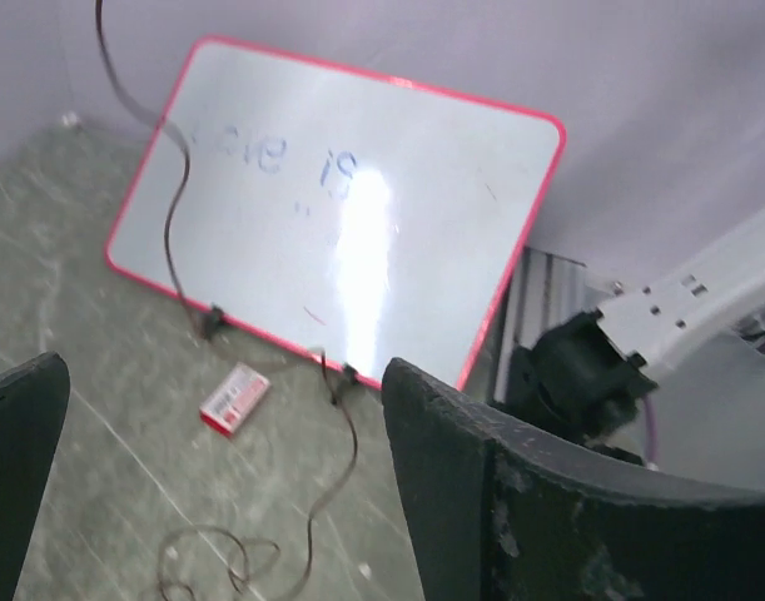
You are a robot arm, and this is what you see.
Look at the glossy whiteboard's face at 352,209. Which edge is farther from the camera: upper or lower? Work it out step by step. Normal (right, down, forward): x=-0.09, y=-0.14, z=-0.99
Result: upper
